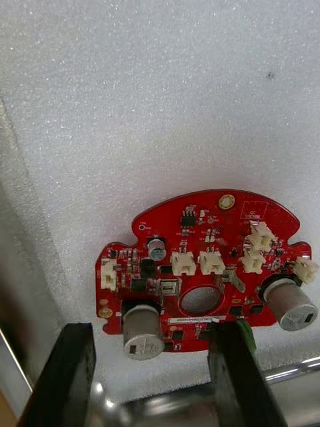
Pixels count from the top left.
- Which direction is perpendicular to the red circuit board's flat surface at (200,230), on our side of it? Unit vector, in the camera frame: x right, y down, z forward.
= x=0.16, y=0.49, z=-0.86
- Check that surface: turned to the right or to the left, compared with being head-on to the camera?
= right
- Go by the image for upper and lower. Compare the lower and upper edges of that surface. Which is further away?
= lower
